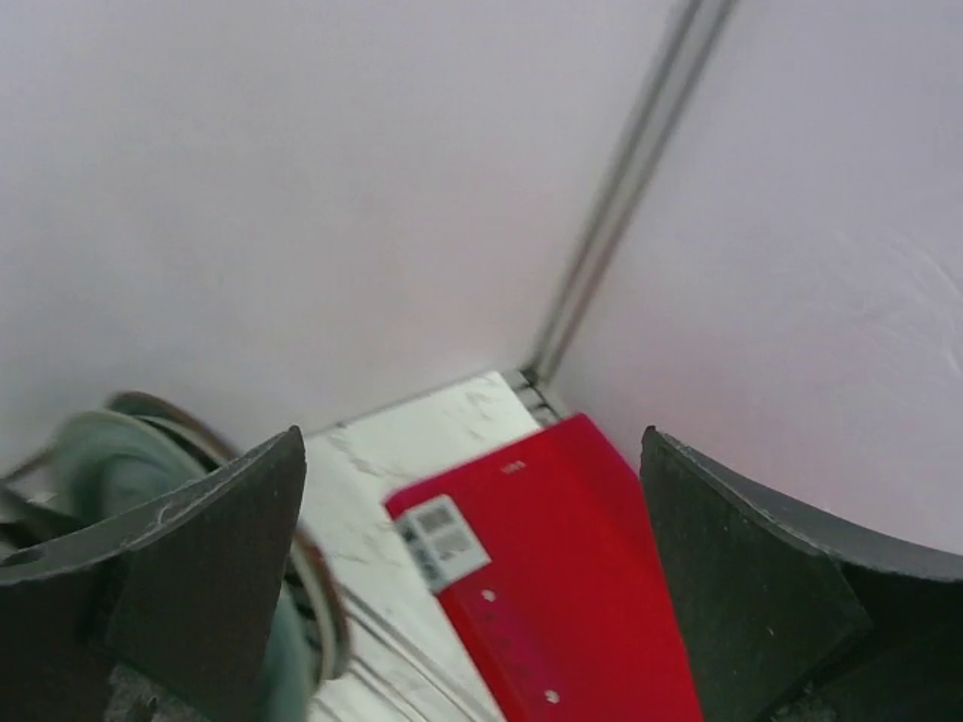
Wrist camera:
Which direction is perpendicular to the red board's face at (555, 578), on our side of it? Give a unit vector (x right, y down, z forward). [0.25, -0.65, -0.72]
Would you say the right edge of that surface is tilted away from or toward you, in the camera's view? away
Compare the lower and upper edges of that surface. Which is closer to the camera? lower
